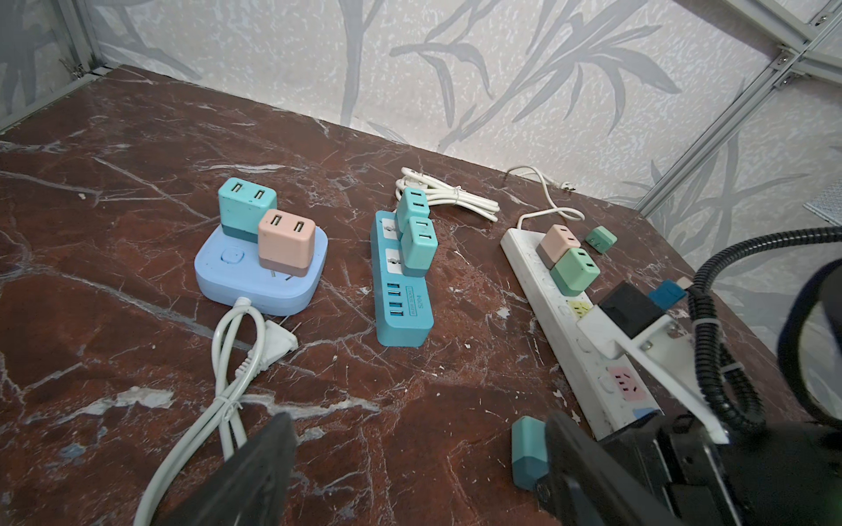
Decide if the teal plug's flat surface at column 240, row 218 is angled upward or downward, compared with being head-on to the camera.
Down
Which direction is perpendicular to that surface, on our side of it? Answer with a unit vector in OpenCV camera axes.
x=-0.07, y=0.66, z=-0.74
